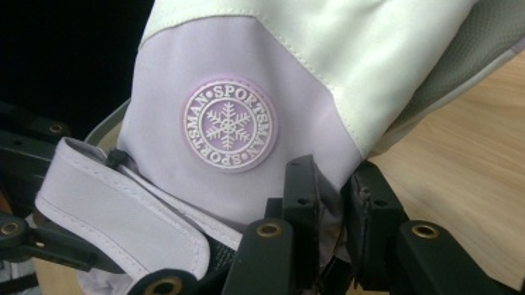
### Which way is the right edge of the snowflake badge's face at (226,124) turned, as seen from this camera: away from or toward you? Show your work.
Normal (right, down, forward): (-0.15, 0.23, -0.96)
Result: toward

